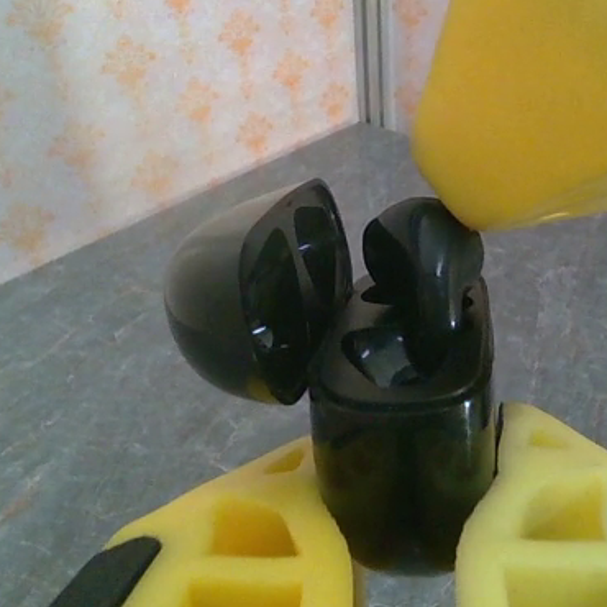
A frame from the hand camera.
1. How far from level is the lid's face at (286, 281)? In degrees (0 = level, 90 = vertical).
69 deg
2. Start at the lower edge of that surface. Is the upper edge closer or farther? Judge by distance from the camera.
farther
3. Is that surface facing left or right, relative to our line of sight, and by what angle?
64 deg right
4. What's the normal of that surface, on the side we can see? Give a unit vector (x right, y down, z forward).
[0.88, -0.24, -0.41]
